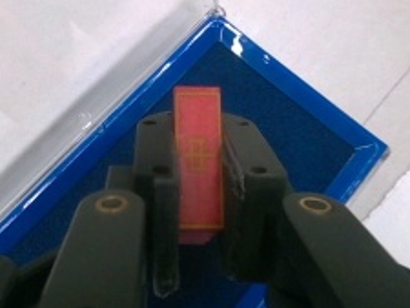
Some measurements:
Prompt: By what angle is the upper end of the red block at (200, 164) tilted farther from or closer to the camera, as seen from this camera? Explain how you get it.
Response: Ends: upper (193, 85); lower (207, 243)
Axis, lower to upper (right, down, forward): x=-0.09, y=-0.97, z=0.22
Result: Farther by 12 degrees.

